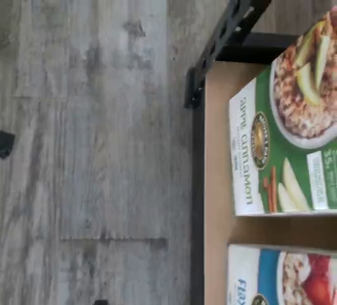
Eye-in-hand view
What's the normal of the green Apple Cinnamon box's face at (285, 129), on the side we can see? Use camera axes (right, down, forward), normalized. x=-0.98, y=-0.01, z=-0.20
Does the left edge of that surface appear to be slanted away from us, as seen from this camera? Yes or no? Yes
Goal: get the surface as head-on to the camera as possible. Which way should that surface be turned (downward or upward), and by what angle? Turn it 4 deg down
